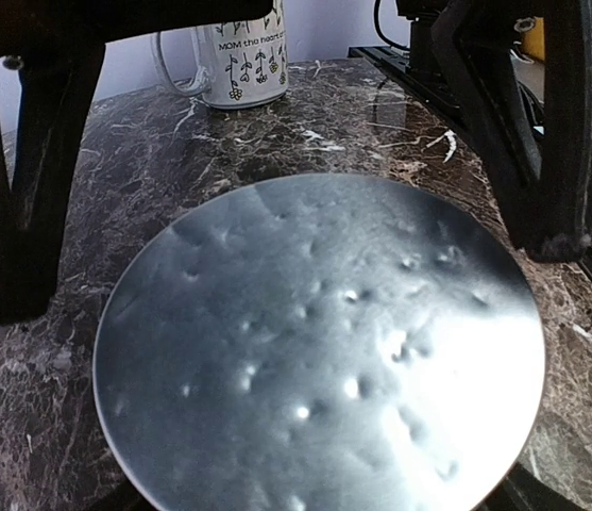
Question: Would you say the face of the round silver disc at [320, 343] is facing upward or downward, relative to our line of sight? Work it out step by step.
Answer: Normal (right, down, forward): x=-0.09, y=-0.68, z=-0.73
Result: Up

